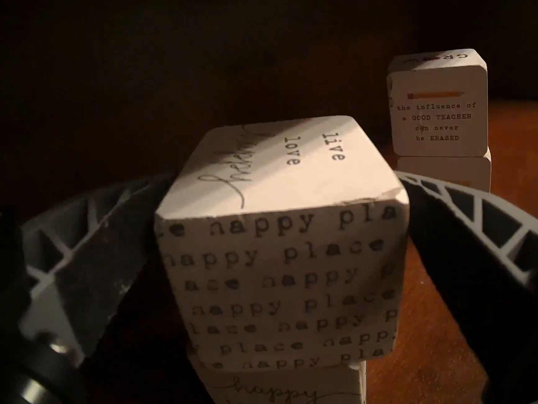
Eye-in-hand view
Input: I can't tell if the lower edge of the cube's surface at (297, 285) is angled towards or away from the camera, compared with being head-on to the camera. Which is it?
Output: away
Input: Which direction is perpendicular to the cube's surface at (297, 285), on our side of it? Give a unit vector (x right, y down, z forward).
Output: (-0.03, 0.51, -0.86)
